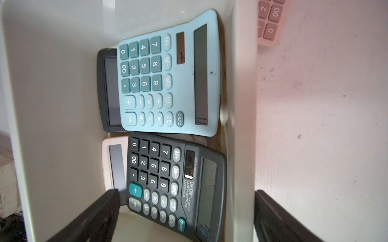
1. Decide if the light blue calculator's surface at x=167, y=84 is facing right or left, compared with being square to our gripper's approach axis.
Left
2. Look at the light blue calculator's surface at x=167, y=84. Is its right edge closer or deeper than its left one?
Closer
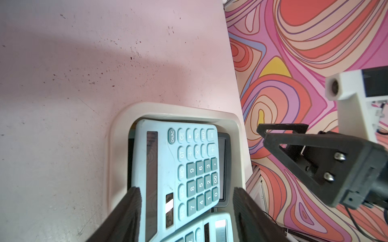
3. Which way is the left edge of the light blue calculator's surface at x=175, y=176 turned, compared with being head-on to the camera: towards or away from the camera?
Towards
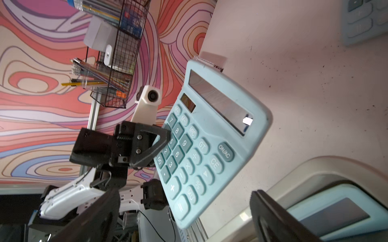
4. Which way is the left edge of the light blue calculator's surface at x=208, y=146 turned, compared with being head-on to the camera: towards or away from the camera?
Away
